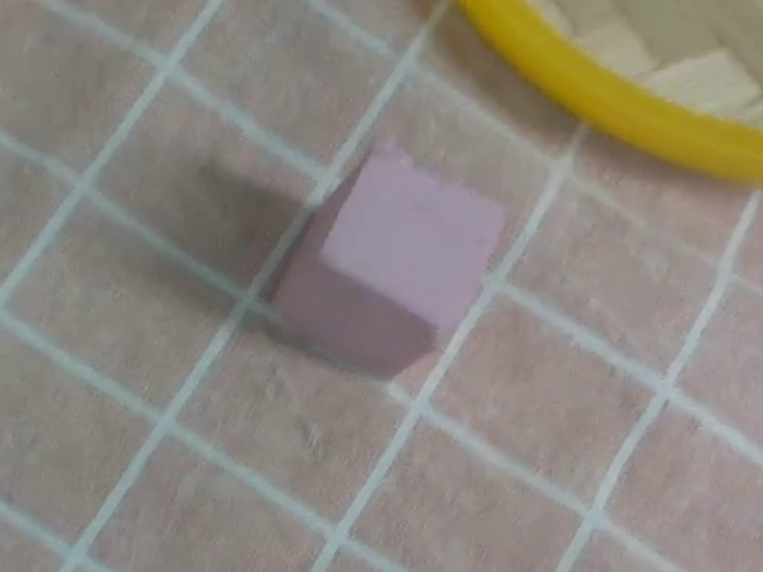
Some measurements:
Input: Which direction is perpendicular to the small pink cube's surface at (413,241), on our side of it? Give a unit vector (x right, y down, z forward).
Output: (0.38, -0.41, -0.83)
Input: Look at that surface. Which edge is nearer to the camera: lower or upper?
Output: Lower.
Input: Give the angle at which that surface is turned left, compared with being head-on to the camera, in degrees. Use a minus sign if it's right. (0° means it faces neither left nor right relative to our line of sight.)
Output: -26
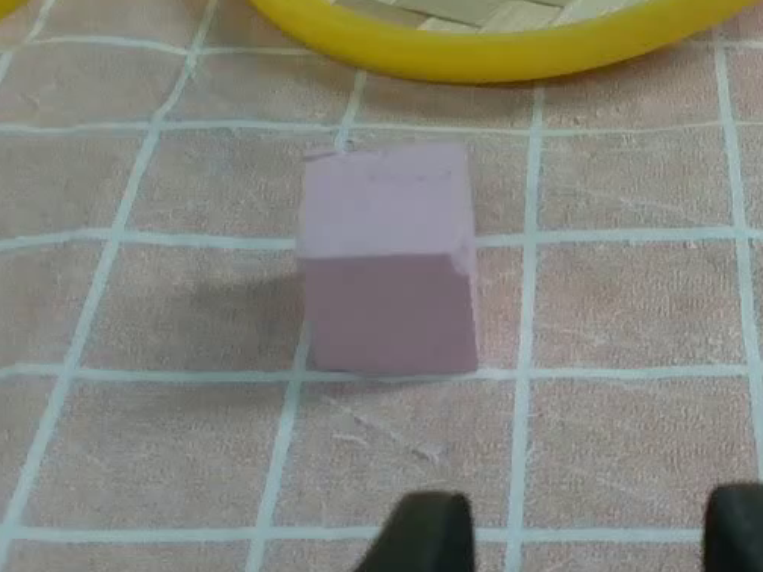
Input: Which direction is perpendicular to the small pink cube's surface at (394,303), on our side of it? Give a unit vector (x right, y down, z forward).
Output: (-0.11, 0.70, -0.71)
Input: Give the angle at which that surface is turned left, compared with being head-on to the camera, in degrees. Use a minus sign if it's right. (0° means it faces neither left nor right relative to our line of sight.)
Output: 8
